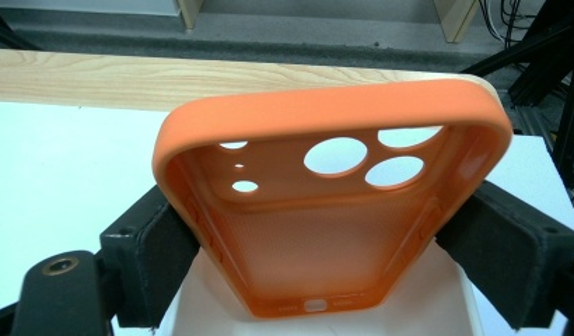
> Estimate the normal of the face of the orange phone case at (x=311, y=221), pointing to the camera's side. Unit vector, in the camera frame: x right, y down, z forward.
[0.05, 0.74, -0.67]
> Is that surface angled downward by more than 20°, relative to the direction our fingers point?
yes
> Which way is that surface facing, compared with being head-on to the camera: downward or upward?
downward
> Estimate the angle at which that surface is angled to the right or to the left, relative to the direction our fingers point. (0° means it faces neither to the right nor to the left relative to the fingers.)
to the right by 4°
